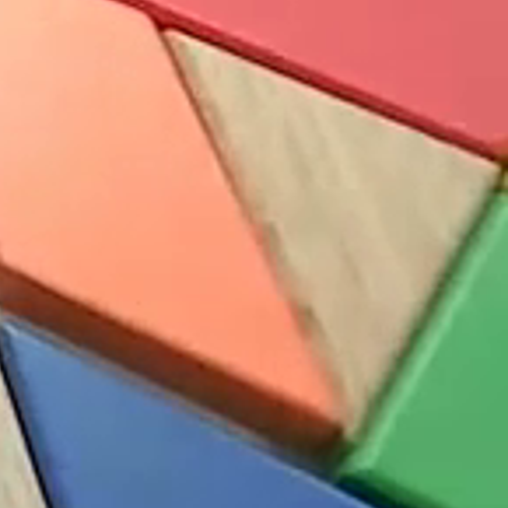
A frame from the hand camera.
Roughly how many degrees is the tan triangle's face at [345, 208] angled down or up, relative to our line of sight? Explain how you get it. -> Normal (right, down, forward): (0.25, -0.42, -0.87)
Result: up by 28°
